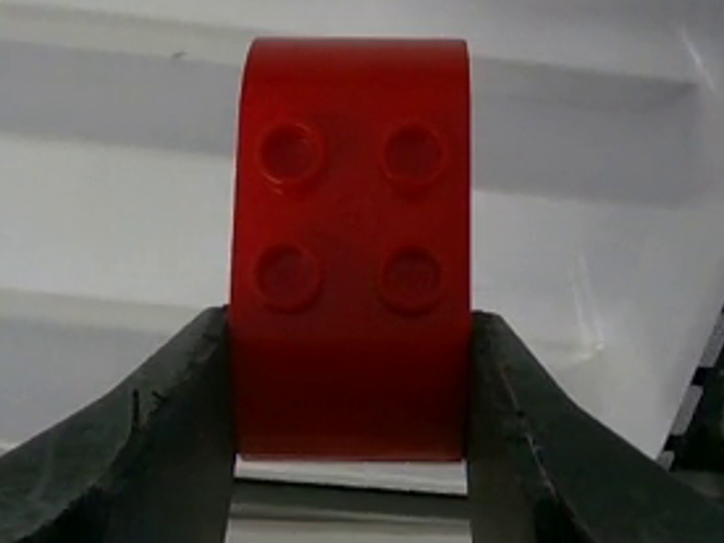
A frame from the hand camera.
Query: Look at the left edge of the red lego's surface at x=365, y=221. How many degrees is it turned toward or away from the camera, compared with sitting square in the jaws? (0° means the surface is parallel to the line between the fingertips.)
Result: 1° toward the camera
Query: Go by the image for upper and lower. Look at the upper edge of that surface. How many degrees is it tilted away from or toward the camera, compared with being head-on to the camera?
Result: 13° away from the camera
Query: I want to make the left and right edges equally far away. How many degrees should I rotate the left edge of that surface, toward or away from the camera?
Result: Turn it 1° toward the camera
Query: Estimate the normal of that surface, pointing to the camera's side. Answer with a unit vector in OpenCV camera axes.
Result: (-0.02, -0.18, -0.98)
